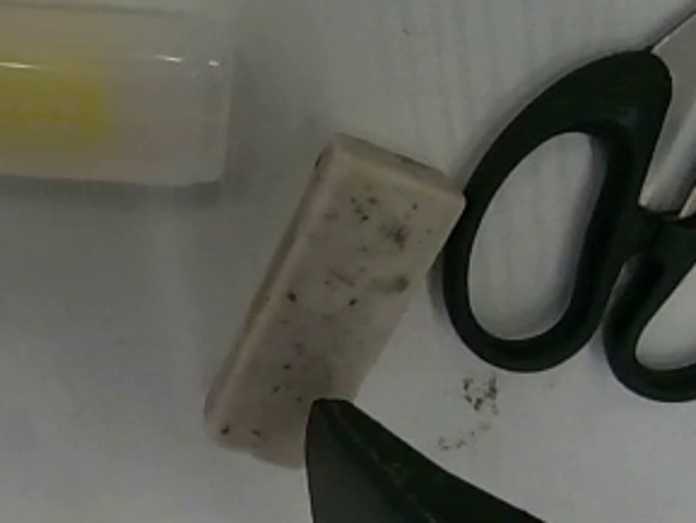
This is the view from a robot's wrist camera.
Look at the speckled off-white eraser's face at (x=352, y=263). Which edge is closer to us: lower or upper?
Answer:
Upper.
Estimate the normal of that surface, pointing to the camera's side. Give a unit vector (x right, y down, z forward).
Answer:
(0.08, 0.33, -0.94)
